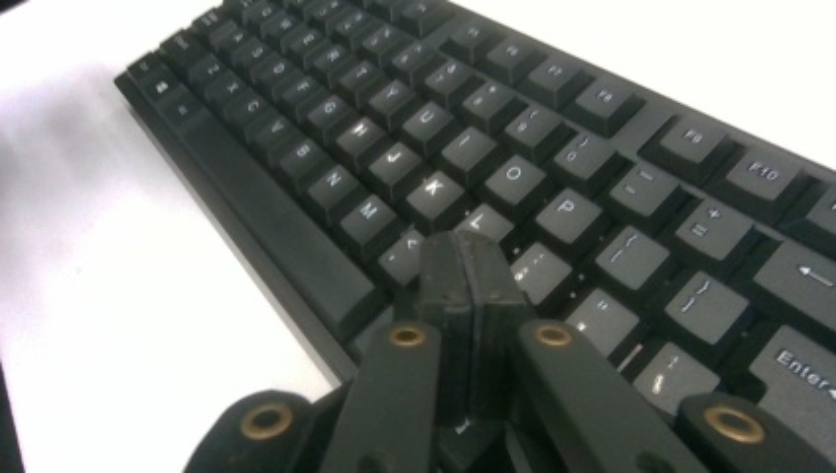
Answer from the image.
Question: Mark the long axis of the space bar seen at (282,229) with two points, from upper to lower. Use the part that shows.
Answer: (195,123) and (361,324)

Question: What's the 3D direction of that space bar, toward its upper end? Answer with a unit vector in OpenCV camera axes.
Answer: [-0.64, -0.59, 0.50]

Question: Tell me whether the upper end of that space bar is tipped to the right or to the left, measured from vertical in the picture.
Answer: left

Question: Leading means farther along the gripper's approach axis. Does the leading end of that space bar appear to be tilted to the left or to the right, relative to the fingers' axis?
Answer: left

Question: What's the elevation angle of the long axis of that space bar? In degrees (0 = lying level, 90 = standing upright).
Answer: 1 degree

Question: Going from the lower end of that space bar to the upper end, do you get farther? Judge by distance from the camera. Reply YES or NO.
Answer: YES

